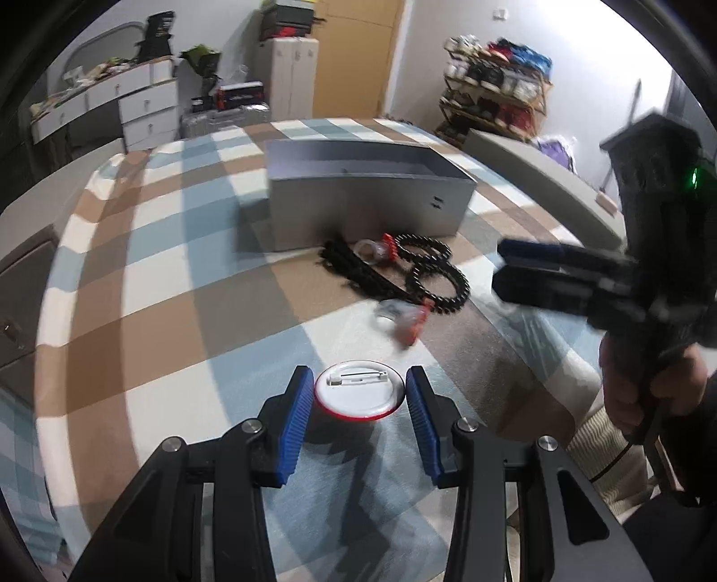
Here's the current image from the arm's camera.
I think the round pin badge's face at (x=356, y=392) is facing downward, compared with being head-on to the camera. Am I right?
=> no
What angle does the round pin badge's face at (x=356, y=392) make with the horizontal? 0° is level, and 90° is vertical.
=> 13 degrees
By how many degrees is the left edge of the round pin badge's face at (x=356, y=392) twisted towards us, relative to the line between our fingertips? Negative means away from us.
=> -3
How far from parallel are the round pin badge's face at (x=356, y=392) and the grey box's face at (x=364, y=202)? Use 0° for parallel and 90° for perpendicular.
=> 80 degrees
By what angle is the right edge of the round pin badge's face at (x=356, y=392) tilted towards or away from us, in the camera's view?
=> towards us by 3 degrees
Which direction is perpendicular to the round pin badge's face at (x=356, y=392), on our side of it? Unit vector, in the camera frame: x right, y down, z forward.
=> (-0.04, -0.76, -0.64)
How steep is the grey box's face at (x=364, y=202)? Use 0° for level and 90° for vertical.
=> 89 degrees
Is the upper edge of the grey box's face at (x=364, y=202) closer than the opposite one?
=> yes
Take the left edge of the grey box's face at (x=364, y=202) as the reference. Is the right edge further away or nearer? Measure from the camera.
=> further away
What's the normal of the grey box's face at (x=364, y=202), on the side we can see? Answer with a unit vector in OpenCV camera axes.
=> (0.32, 0.72, -0.62)
